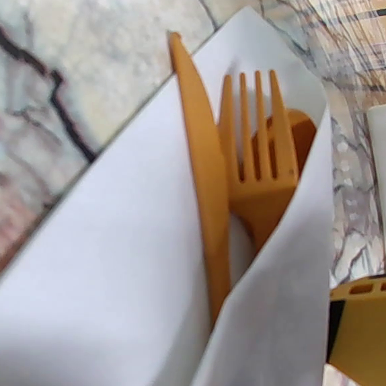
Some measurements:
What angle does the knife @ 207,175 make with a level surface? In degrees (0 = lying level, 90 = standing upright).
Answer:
1 degree
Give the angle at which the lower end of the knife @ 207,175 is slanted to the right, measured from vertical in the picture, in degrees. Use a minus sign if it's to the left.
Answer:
8
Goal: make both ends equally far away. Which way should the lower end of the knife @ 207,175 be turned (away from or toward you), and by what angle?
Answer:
turn it away from me by 5 degrees
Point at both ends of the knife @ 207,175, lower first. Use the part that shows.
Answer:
225,323 and 183,31
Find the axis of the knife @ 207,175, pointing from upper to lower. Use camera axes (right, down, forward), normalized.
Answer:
(0.13, 0.99, -0.04)
